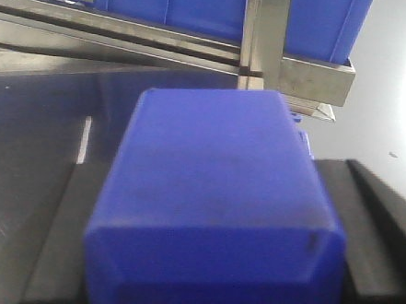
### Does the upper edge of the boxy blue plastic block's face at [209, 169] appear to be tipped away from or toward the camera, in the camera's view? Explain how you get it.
Normal (right, down, forward): [-0.04, -0.85, -0.52]
Result: away

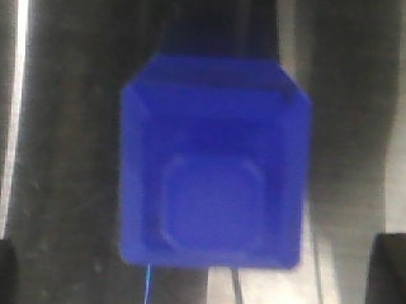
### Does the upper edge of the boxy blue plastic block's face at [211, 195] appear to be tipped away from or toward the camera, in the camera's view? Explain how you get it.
Normal (right, down, forward): [-0.02, 0.21, -0.98]
Result: toward

